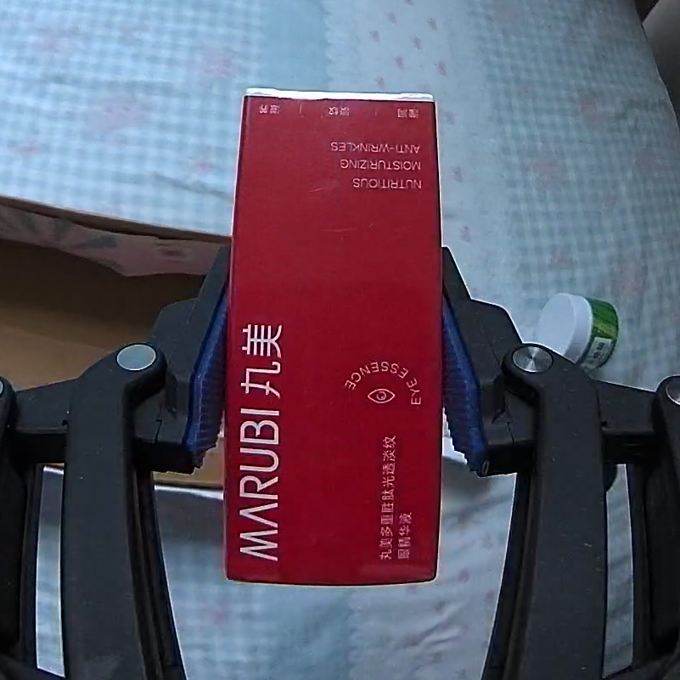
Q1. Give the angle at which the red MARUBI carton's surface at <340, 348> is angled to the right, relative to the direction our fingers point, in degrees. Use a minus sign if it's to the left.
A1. 4

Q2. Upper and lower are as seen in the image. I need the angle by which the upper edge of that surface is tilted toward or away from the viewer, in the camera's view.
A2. away by 1 degree

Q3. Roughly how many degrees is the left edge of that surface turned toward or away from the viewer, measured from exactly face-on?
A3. toward by 4 degrees

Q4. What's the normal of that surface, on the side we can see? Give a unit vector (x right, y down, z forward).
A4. (0.07, -0.03, -1.00)

